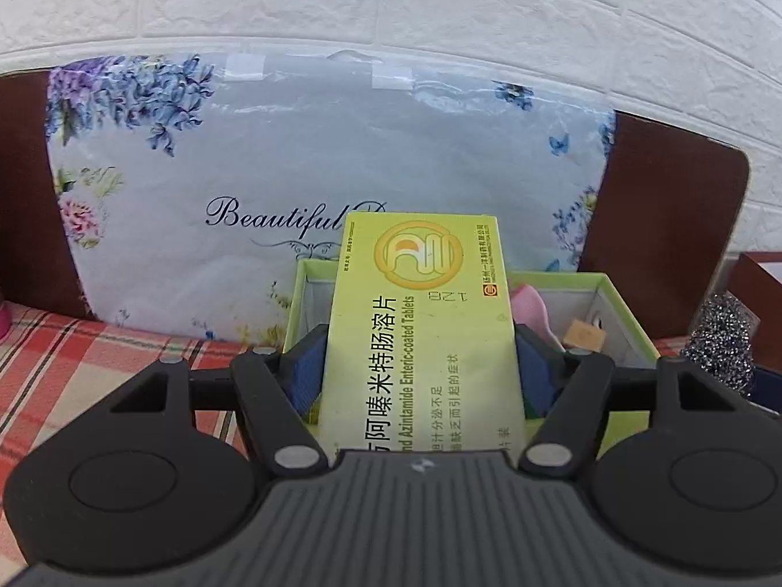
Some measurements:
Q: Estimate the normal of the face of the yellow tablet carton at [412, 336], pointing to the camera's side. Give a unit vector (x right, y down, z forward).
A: [-0.01, -0.55, -0.84]
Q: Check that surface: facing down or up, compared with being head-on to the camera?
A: Up.
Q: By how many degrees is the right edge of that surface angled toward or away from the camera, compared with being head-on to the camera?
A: 2° away from the camera.
